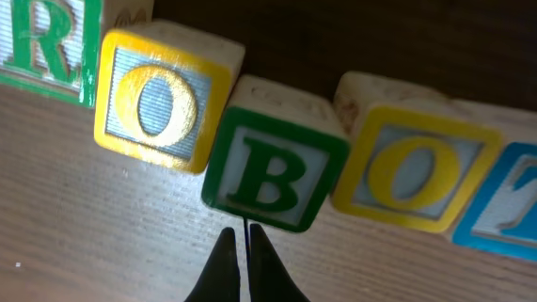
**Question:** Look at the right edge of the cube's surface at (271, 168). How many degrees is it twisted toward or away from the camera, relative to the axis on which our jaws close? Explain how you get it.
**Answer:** Normal (right, down, forward): (-0.01, 0.42, -0.91)
Line between the fingertips: (0.99, 0.00, 0.11)
Result: Toward the camera by 6°.

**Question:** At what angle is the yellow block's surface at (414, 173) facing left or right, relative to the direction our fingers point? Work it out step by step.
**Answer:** Normal (right, down, forward): (-0.04, 0.41, -0.91)
Fingers: (-0.10, -0.45, 0.89)
Result: Left by 8°.

